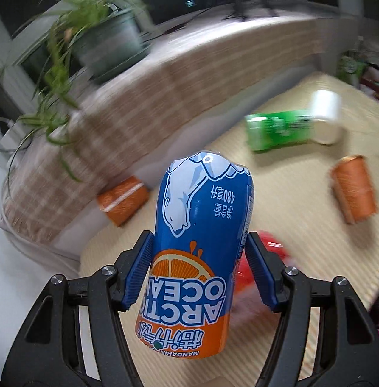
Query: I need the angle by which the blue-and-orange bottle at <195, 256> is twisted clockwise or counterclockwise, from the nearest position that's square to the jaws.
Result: 12 degrees clockwise
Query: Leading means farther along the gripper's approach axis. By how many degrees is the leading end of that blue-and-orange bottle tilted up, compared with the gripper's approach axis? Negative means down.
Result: 57
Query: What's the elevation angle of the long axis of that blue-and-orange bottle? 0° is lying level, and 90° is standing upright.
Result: 9 degrees
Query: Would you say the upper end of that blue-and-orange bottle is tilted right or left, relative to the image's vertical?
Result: Right
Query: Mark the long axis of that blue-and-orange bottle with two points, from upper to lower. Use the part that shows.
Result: <214, 152> and <175, 357>
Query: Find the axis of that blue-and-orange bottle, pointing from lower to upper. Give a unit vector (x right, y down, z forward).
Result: (0.19, -0.94, 0.27)
